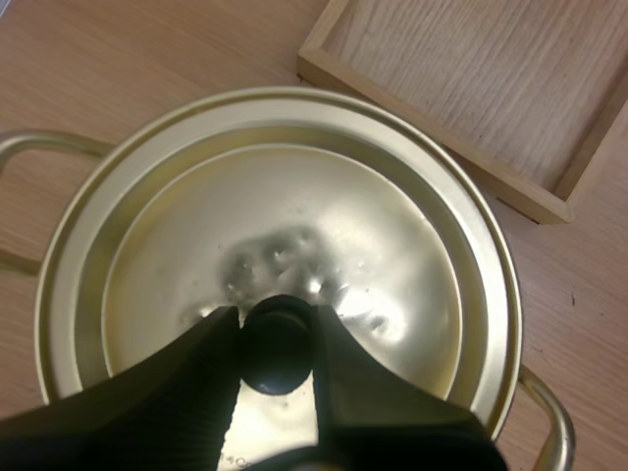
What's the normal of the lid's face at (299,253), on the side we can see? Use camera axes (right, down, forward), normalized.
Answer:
(0.00, 0.03, -1.00)
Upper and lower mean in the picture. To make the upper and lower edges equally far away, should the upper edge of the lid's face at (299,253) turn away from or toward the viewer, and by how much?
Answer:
Turn it 5° away from the viewer
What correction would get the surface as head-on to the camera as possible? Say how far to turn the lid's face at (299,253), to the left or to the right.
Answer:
Turn it 2° right
